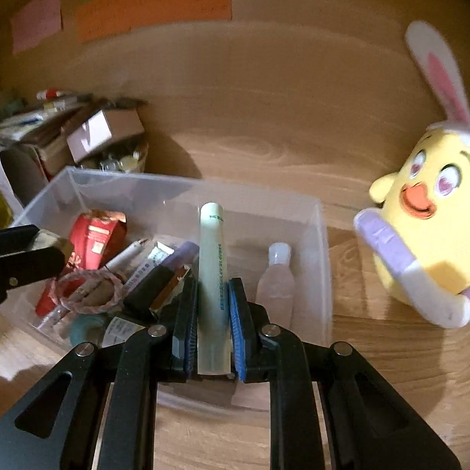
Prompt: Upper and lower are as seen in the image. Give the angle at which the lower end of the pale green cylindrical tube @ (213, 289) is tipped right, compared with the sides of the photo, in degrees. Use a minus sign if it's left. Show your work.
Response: Ends: lower (214, 374); upper (211, 202)
Result: 1

